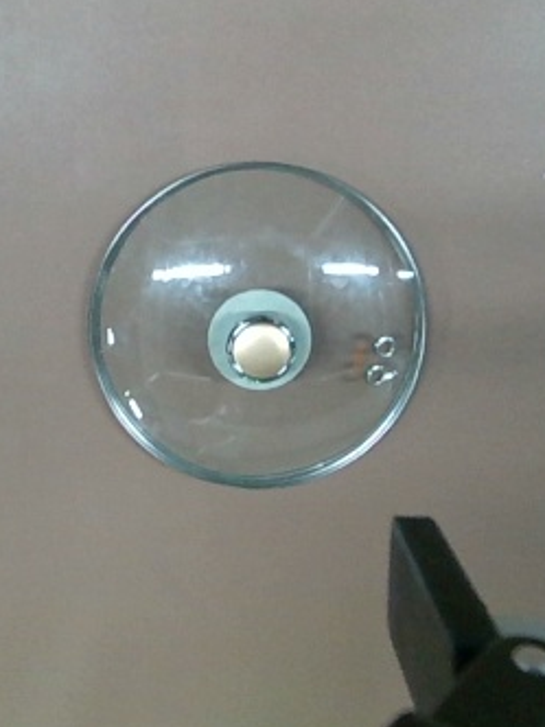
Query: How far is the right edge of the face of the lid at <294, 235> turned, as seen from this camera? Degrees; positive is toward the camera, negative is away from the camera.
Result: -4
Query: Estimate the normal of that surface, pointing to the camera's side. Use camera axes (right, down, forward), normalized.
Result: x=0.05, y=0.28, z=-0.96
